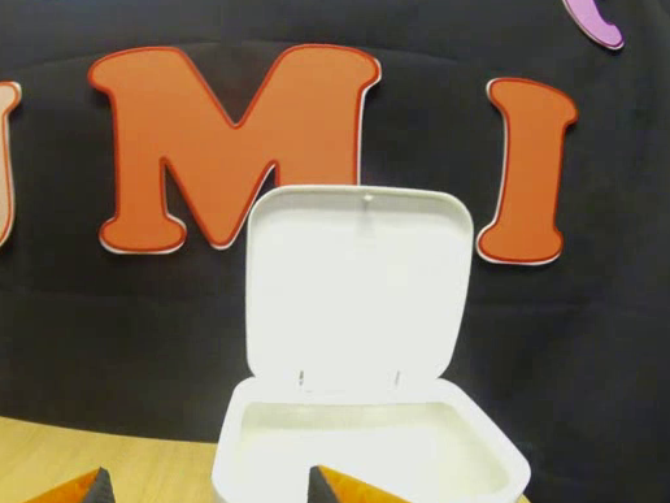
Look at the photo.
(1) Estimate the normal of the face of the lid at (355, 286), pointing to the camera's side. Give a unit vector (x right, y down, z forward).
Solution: [0.16, 0.14, -0.98]
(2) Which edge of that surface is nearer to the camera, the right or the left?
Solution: left
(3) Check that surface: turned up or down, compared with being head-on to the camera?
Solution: down
